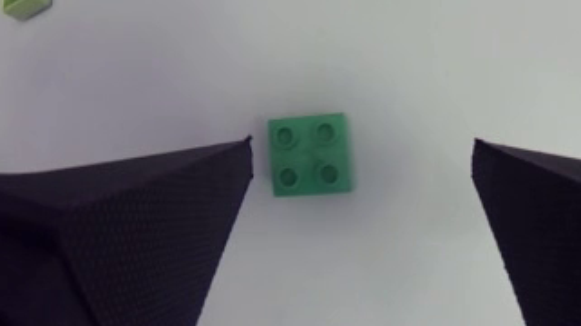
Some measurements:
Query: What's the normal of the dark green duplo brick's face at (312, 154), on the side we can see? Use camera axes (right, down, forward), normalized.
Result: (-0.27, -0.05, -0.96)
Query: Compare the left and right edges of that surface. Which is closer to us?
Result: Right
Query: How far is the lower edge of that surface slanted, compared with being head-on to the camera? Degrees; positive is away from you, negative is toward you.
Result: -4
